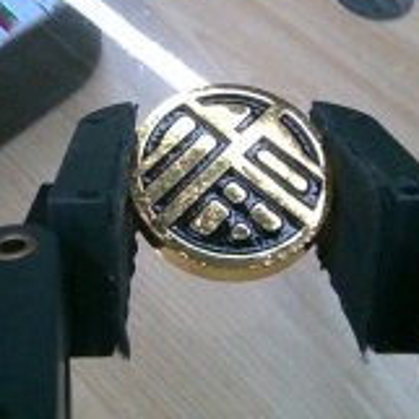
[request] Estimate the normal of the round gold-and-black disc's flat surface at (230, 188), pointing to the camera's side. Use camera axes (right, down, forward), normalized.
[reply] x=0.00, y=-0.38, z=-0.93
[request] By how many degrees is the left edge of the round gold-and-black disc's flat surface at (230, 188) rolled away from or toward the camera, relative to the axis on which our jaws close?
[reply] 4° away
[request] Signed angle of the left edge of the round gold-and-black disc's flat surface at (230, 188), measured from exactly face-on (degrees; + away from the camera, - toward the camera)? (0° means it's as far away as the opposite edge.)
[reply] -2
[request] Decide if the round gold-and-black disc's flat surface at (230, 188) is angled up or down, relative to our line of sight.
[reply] up
